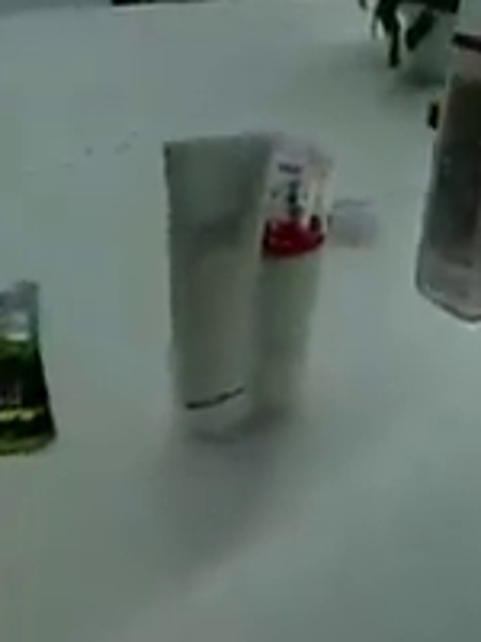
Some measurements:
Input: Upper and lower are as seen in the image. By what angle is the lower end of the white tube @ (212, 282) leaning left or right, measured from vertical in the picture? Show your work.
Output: Ends: lower (211, 432); upper (218, 133)
Result: 1 degree left.
